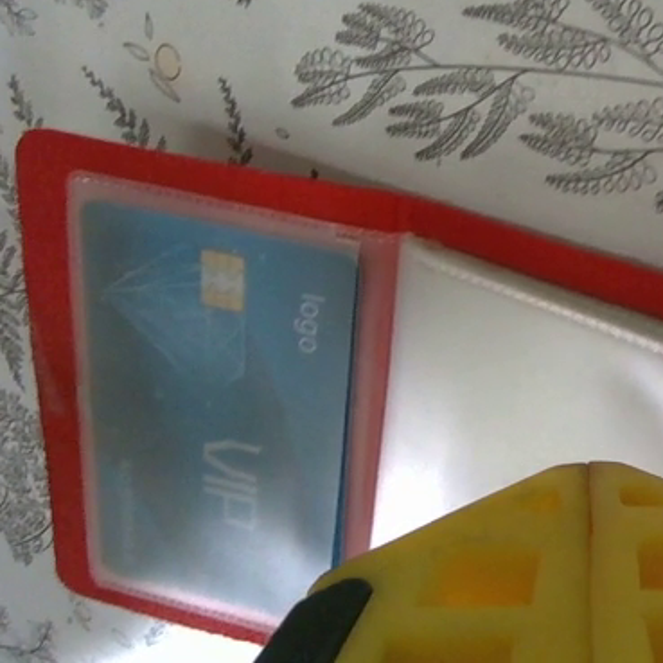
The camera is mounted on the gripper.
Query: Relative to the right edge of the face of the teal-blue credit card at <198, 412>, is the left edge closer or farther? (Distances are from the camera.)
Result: farther
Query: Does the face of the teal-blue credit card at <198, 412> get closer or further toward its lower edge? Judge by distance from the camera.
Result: further
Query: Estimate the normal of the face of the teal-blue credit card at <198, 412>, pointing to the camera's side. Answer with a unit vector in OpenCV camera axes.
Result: (-0.44, 0.39, -0.81)
